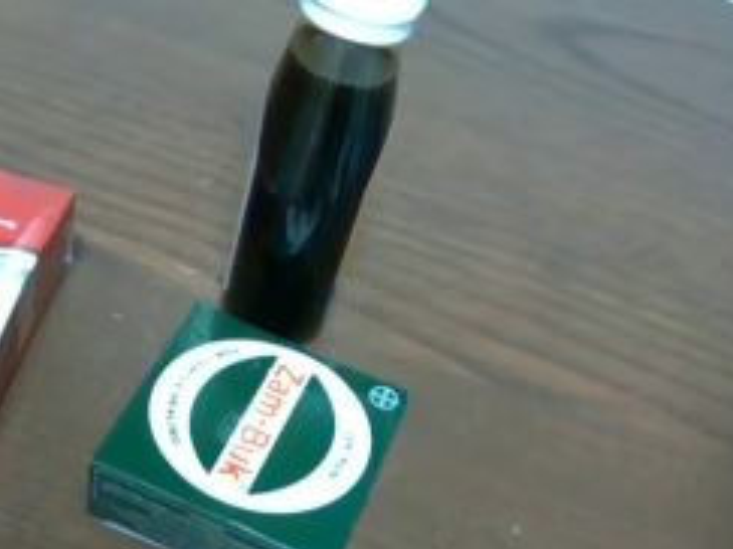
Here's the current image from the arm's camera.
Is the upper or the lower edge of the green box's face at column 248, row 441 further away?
upper

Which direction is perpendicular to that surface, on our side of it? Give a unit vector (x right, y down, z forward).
x=0.25, y=-0.74, z=-0.63

